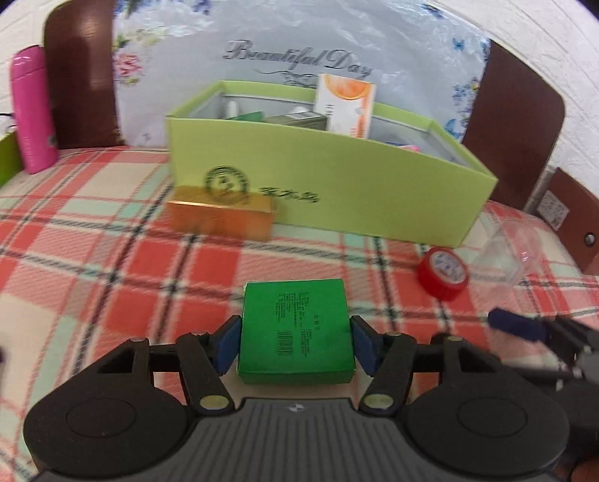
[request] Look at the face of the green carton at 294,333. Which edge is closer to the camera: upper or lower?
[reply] Lower
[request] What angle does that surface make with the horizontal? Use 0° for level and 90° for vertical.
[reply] 10°
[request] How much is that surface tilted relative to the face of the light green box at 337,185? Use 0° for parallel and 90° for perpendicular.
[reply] 88°
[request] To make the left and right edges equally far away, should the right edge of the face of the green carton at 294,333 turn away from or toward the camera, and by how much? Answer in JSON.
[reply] {"turn": "away", "degrees": 2}
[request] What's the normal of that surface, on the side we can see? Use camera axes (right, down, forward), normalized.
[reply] (-0.01, -0.71, -0.71)
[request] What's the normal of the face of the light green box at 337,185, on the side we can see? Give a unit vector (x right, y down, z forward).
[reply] (-0.02, 0.69, -0.73)
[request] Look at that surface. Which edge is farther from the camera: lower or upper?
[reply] Lower
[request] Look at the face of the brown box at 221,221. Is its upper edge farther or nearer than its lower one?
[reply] Nearer
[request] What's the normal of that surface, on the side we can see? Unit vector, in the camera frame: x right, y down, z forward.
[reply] (0.00, 0.65, -0.76)
